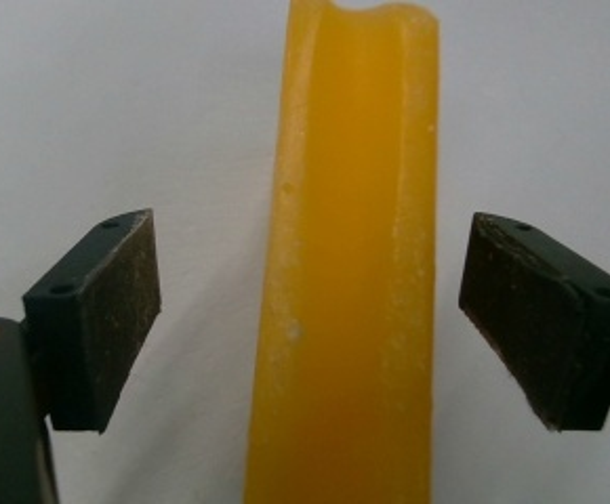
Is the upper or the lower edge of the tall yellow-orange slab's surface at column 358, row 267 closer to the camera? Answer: the lower edge
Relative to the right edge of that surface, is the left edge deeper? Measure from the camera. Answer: no
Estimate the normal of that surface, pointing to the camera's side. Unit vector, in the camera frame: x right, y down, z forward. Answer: [0.12, -0.19, -0.97]
